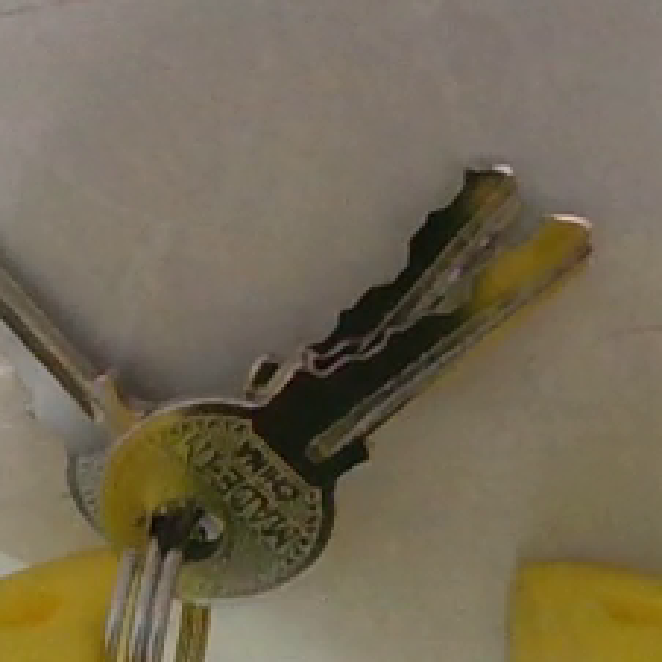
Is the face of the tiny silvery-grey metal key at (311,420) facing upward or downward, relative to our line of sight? Down
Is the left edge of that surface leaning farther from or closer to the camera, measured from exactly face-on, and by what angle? 1 degree farther
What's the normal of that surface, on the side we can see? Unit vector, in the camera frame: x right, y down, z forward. [0.00, 0.45, -0.89]
